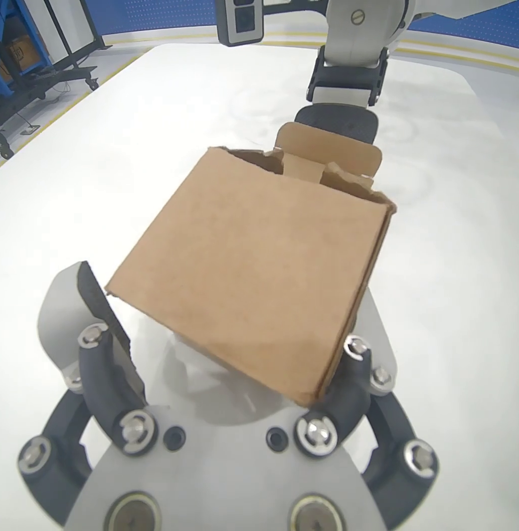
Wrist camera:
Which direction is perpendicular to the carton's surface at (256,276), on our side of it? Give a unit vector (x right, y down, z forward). x=0.03, y=-0.38, z=-0.93
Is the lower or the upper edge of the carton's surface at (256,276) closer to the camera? the lower edge
